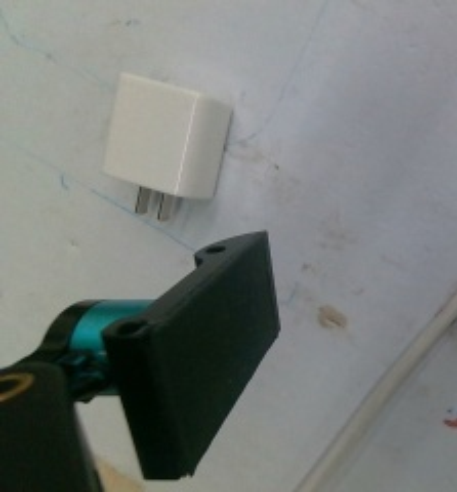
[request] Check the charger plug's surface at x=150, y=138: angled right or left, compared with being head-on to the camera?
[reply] left
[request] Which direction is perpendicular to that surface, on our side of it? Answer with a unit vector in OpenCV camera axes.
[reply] (-0.51, 0.05, -0.86)
